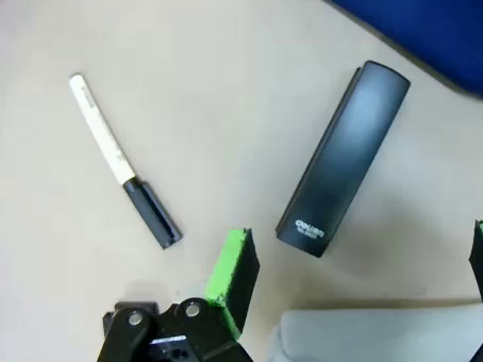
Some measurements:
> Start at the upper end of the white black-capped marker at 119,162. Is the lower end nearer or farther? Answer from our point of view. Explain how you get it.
Ends: lower 174,242; upper 70,77
Axis, upper to lower (right, down, forward): [0.61, 0.78, -0.13]
Result: nearer
